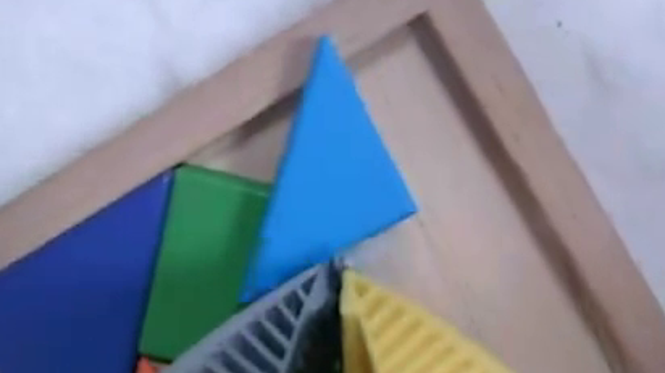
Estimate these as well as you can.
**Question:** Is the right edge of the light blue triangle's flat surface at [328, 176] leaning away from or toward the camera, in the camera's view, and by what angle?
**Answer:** away from the camera by 2°

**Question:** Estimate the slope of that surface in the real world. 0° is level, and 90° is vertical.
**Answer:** 5°

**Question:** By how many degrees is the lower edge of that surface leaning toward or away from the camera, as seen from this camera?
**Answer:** away from the camera by 3°

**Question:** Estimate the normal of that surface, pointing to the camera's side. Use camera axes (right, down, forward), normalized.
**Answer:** (0.05, 0.07, -1.00)

